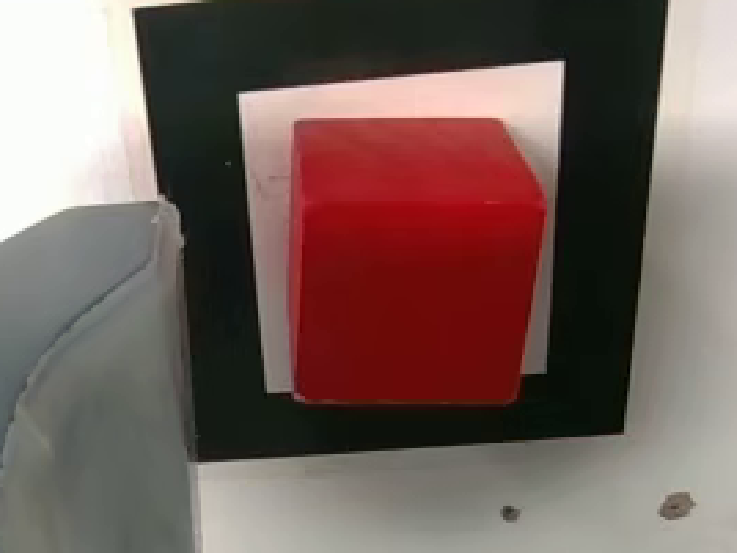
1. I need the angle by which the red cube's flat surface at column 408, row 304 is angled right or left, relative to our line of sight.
9° right.
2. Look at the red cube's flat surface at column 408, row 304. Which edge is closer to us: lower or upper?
Upper.
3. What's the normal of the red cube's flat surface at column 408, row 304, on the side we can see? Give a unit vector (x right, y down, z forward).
(0.11, 0.47, -0.88)
